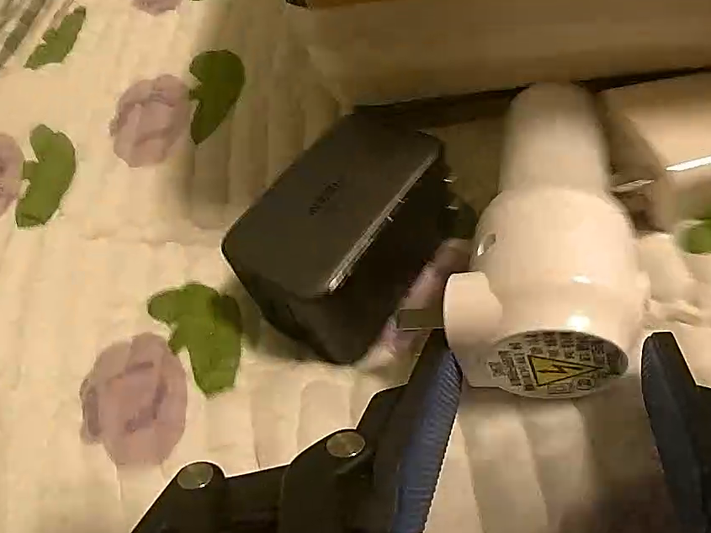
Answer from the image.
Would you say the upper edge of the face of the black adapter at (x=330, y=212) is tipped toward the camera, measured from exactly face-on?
no
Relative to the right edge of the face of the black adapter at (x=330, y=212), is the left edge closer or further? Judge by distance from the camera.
further
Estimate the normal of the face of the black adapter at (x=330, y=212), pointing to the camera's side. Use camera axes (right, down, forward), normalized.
x=-0.22, y=-0.56, z=-0.79
